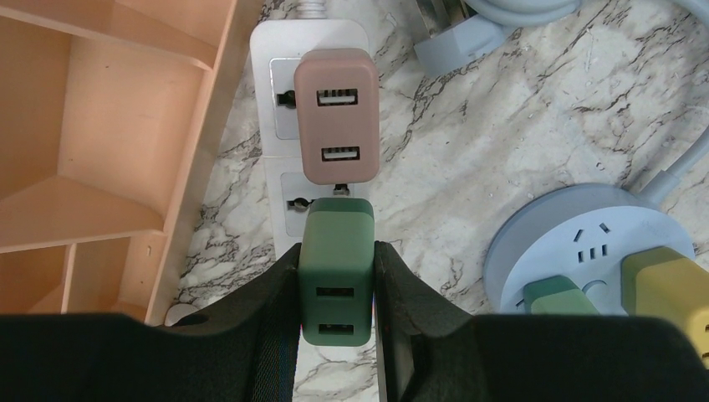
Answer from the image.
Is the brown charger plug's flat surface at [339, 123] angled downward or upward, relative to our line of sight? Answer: down
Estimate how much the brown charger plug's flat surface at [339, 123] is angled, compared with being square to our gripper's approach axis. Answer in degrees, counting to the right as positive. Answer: 3
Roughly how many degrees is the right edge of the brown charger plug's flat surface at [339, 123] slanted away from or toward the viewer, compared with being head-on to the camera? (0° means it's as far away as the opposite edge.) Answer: 1° away
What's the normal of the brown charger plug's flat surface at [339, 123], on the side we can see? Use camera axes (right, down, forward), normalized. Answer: [0.05, 0.42, -0.91]
